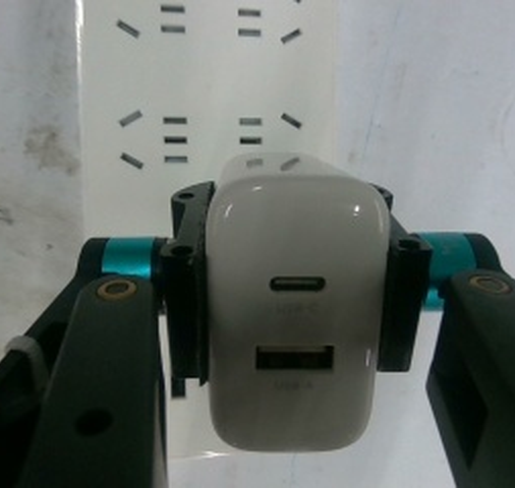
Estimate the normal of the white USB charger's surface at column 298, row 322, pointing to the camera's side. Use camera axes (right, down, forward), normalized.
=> x=0.02, y=0.23, z=-0.97
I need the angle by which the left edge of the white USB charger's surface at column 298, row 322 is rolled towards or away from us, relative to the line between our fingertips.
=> away by 1 degree
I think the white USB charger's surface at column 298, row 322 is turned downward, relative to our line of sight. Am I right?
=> yes
